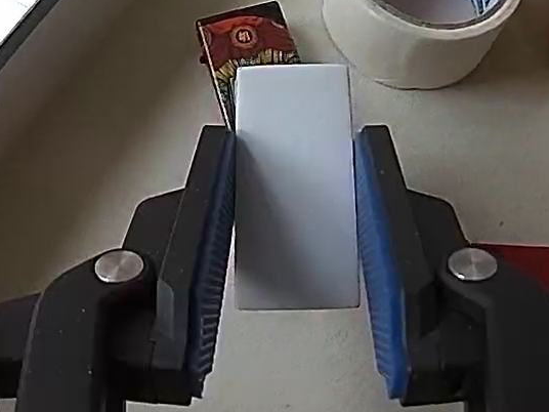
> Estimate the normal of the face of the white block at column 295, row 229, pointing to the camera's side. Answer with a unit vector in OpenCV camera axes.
[0.00, -0.06, -1.00]
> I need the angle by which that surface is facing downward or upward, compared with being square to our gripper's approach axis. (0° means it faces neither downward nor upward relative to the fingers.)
Upward by 39 degrees.
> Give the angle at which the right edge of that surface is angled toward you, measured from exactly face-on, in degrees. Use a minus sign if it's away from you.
-2
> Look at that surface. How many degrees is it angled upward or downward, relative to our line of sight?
Upward by 1 degree.
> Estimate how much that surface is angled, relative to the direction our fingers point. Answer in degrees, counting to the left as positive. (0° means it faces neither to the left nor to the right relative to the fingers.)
-1
